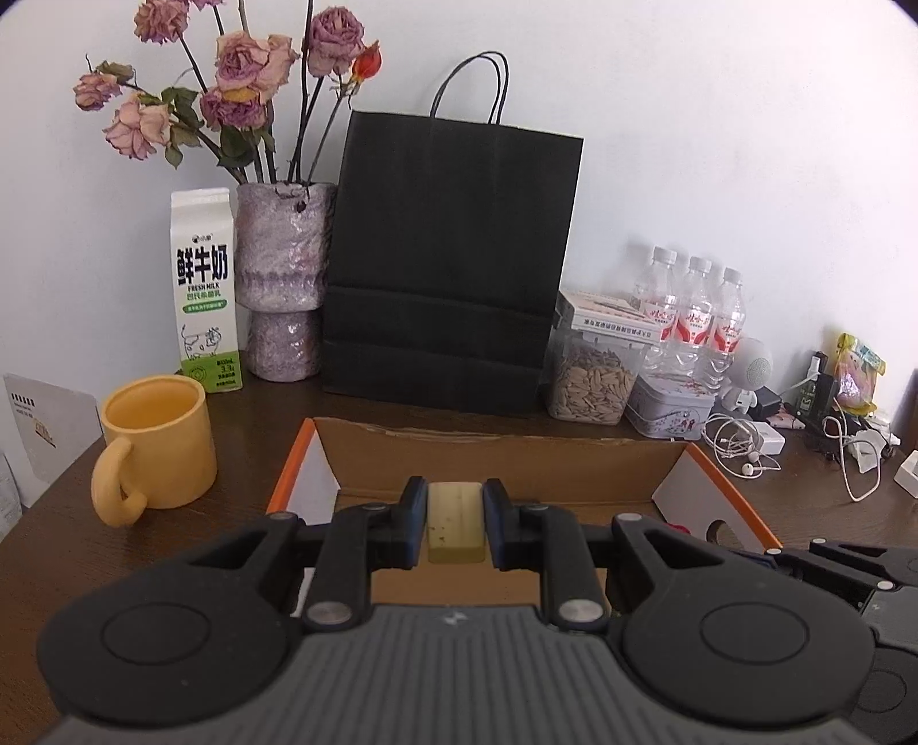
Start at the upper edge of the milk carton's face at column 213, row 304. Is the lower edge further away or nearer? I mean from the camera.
Further away.
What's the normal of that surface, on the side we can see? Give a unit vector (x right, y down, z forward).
(0.60, 0.37, -0.71)
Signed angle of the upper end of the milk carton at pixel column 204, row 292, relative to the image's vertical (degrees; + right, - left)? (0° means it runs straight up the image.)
-3
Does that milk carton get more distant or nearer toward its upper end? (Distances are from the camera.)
Nearer.
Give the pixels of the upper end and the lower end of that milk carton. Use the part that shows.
column 203, row 189 and column 213, row 394
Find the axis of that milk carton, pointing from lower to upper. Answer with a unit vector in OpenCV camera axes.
(0.10, -0.93, -0.36)
